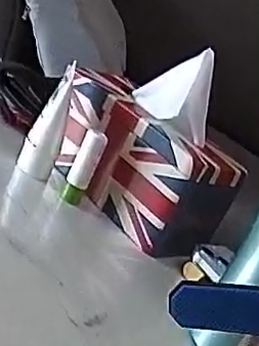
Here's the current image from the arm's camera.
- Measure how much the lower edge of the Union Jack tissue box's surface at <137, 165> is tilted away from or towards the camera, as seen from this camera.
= 2° towards the camera
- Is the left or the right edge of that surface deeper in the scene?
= the left edge
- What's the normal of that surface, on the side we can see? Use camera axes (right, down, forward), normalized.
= [-0.56, -0.01, -0.83]
